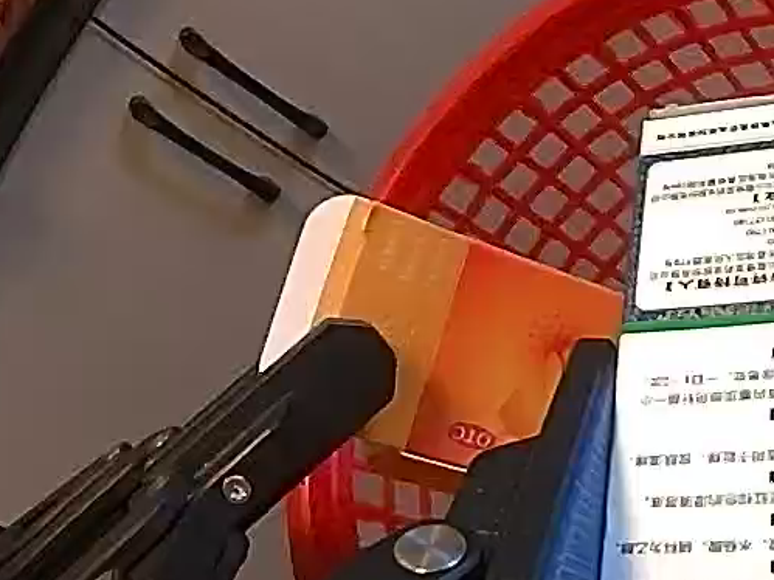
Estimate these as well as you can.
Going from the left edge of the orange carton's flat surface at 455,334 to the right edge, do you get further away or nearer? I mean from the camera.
further away

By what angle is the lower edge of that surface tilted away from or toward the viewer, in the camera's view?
away by 9°

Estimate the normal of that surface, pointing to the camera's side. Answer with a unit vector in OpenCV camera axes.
(0.25, 0.12, -0.96)

